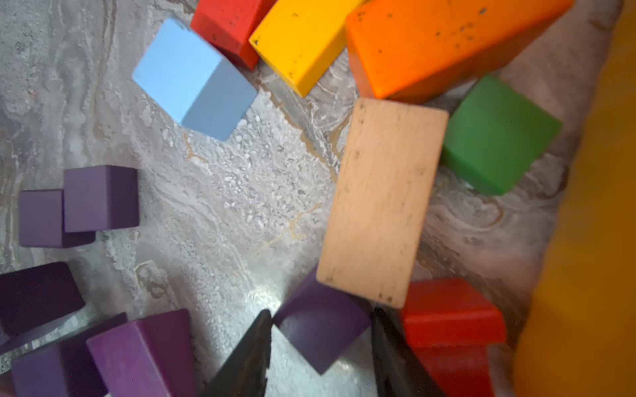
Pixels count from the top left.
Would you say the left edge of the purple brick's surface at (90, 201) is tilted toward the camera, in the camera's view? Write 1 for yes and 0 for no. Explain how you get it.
Normal (right, down, forward): (-0.20, 0.01, -0.98)
Result: 0
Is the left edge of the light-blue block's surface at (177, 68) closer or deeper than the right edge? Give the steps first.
Normal (right, down, forward): (-0.20, 0.02, -0.98)
Result: Deeper
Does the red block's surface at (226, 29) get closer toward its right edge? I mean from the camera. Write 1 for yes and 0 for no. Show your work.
Normal (right, down, forward): (-0.20, 0.04, -0.98)
Result: 1
